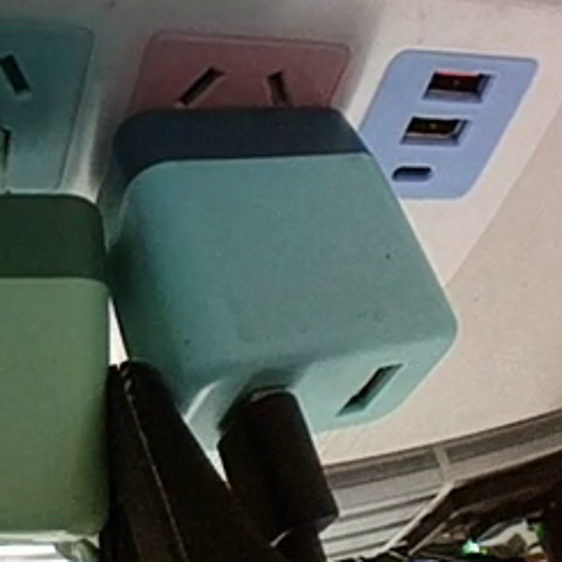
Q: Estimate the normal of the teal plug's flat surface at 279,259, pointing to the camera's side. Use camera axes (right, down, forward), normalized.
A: x=0.33, y=-0.51, z=-0.79
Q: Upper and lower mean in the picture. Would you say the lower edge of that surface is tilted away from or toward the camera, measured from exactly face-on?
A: toward
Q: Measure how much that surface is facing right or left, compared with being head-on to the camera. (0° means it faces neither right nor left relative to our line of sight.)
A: right by 22°
